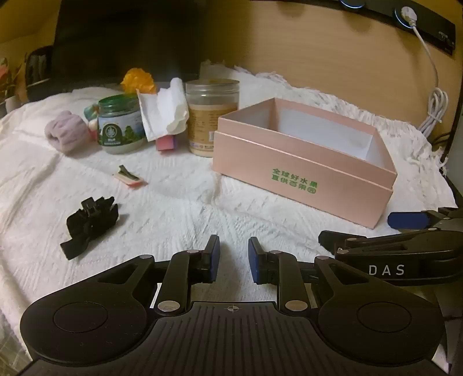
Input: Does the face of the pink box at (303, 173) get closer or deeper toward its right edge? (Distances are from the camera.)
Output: Closer
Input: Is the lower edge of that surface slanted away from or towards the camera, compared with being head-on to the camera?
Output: Away
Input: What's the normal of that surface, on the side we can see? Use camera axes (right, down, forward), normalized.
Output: x=-0.48, y=0.37, z=-0.79
